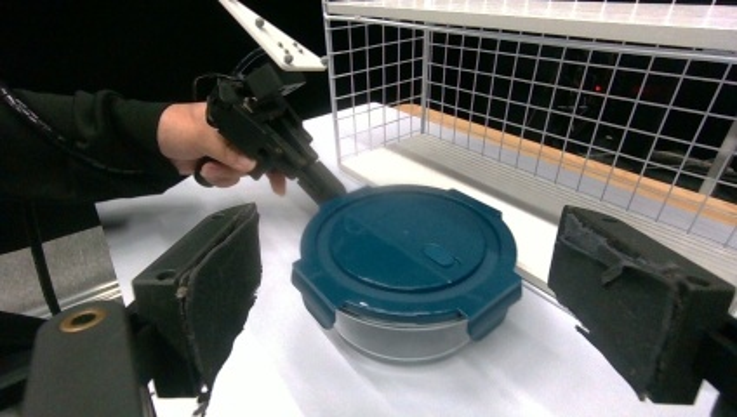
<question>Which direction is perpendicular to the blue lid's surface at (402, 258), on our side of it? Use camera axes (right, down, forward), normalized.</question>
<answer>x=-0.04, y=-0.82, z=-0.57</answer>
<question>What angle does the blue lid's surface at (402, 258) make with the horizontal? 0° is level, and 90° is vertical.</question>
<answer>1°</answer>
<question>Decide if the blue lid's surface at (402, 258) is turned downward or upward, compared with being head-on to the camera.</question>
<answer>up</answer>
